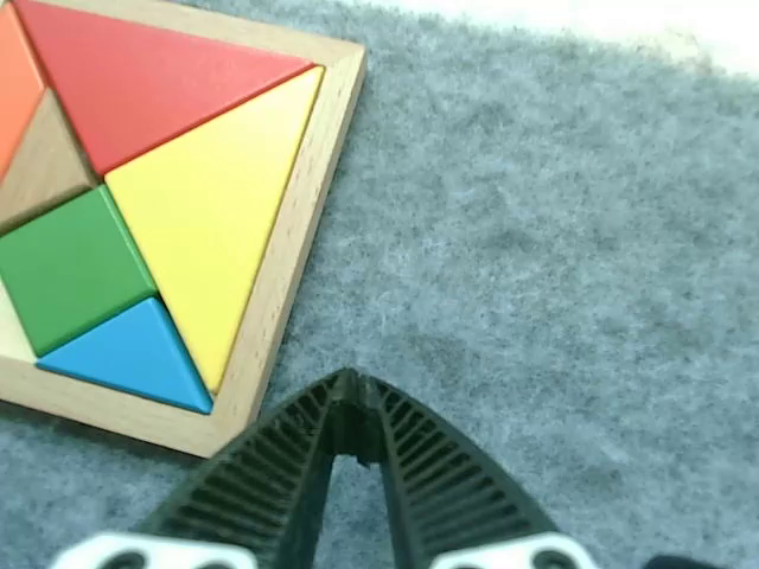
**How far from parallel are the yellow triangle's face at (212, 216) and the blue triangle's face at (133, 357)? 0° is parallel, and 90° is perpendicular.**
2°.

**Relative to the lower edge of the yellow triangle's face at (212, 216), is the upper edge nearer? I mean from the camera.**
No.

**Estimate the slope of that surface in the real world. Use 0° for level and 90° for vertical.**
1°.

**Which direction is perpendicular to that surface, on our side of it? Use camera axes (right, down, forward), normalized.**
x=-0.01, y=-0.21, z=-0.98

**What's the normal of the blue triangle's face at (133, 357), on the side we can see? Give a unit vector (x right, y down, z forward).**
x=-0.03, y=-0.18, z=-0.98

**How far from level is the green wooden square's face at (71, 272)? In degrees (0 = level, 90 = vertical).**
0°.

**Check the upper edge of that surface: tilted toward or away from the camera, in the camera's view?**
Away.

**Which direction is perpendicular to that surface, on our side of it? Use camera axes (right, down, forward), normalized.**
x=-0.03, y=-0.21, z=-0.98

